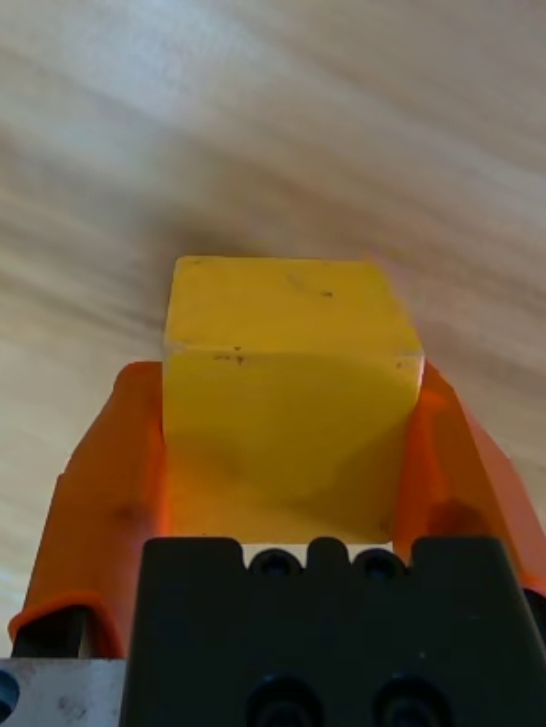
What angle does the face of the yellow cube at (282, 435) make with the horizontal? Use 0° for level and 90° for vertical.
3 degrees
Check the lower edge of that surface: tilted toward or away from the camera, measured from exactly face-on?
Away
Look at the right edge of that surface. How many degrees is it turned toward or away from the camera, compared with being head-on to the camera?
Away by 4 degrees
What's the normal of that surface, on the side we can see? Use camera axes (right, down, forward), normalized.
x=0.05, y=0.50, z=-0.86
